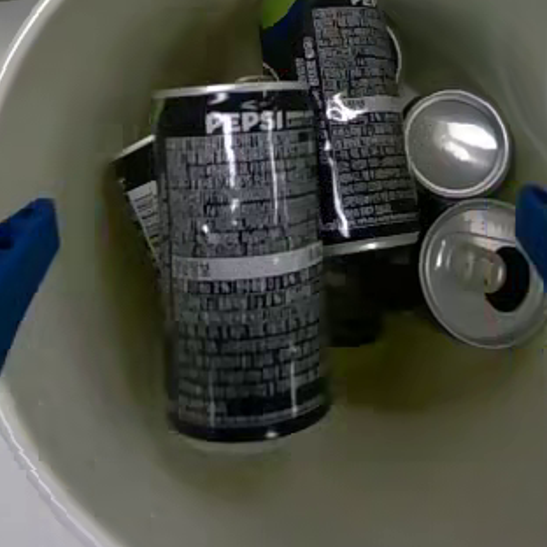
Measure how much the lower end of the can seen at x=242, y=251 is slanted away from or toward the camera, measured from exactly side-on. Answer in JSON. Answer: {"direction": "away", "degrees": 5}
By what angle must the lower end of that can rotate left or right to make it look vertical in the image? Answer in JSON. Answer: {"turn": "none", "degrees": 0}
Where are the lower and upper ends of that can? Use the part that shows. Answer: x=244, y=444 and x=242, y=83
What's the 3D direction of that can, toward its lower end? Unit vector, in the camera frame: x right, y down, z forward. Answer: (0.02, 0.99, 0.10)
